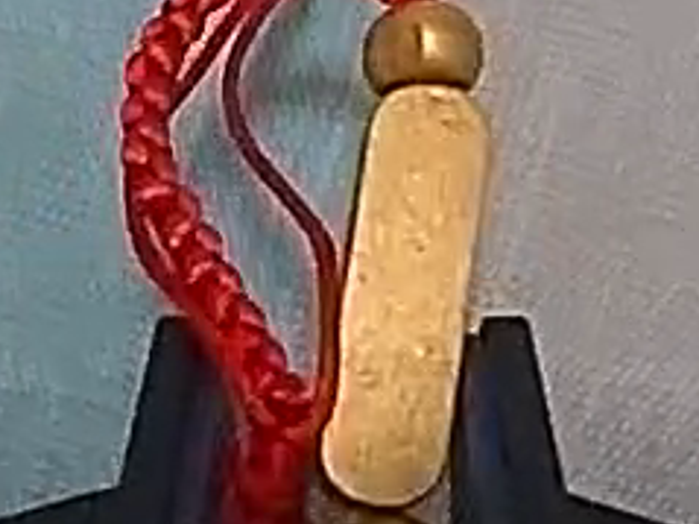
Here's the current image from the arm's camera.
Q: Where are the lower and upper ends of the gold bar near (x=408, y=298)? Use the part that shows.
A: (x=380, y=510) and (x=436, y=86)
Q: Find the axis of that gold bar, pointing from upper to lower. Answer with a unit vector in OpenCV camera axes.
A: [-0.14, 0.95, -0.30]
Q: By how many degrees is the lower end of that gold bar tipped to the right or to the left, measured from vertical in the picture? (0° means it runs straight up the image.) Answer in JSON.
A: {"direction": "left", "degrees": 7}
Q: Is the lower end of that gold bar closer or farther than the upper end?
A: Closer.
